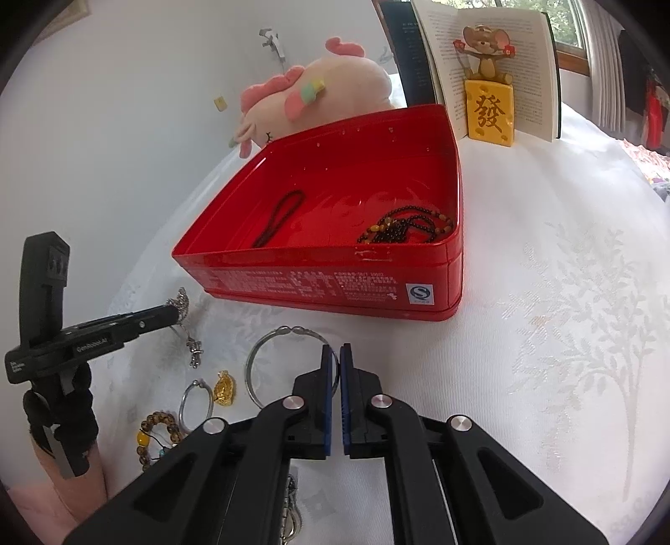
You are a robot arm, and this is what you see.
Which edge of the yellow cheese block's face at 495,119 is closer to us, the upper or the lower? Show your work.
Normal (right, down, forward): (-0.63, 0.65, -0.43)
Result: upper
